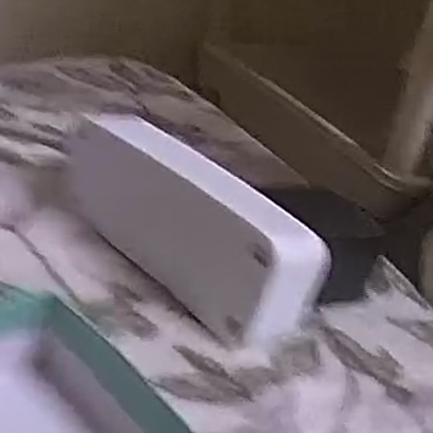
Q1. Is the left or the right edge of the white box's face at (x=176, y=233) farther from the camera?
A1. The left edge.

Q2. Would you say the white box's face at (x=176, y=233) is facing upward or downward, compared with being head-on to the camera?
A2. Down.

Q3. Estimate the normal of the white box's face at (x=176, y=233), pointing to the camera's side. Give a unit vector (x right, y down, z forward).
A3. (-0.68, 0.07, -0.73)

